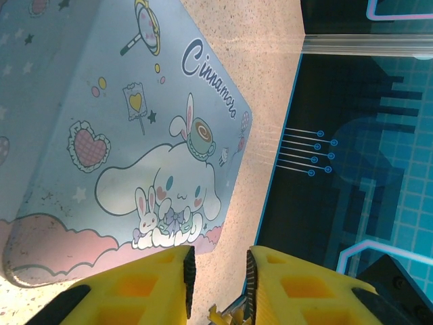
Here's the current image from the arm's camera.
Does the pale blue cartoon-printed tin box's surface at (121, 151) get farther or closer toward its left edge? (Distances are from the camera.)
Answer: closer
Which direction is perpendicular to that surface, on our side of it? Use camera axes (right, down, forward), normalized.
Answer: x=0.88, y=0.21, z=-0.42
